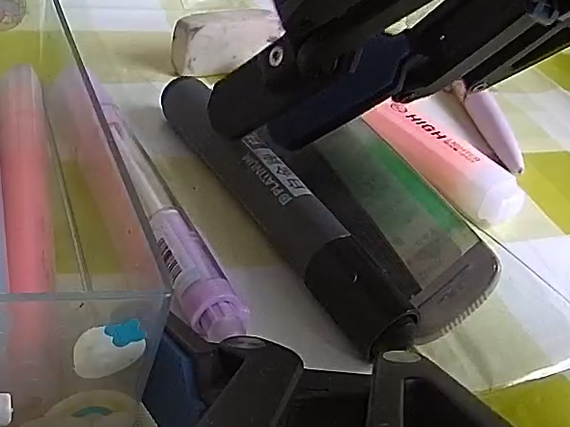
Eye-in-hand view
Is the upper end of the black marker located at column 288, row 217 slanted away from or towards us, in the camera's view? Away.
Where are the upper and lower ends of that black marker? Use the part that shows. column 161, row 91 and column 407, row 346
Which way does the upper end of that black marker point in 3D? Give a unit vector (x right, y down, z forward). (-0.58, -0.58, 0.57)
